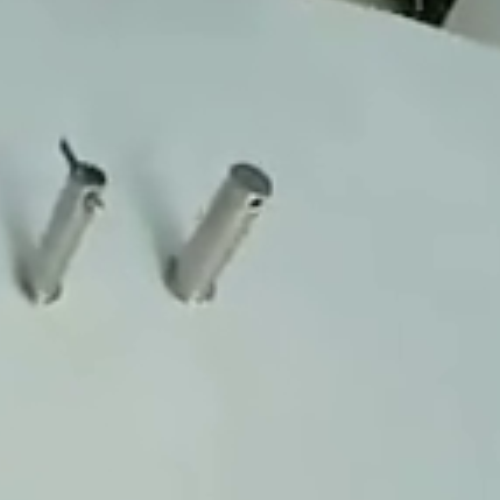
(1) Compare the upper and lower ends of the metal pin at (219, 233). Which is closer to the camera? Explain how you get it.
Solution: Ends: upper (258, 168); lower (179, 296)
Axis, lower to upper (right, down, forward): [0.48, -0.68, -0.55]
Result: The upper end.
